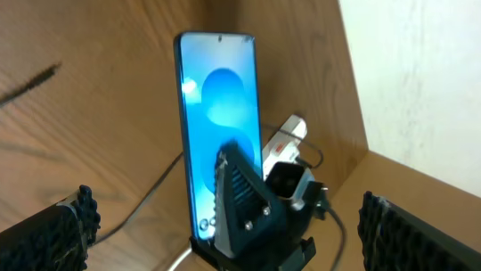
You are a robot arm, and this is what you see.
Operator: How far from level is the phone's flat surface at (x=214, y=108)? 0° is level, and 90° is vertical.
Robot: 17°
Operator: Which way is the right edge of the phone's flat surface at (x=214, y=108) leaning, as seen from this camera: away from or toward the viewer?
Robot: away
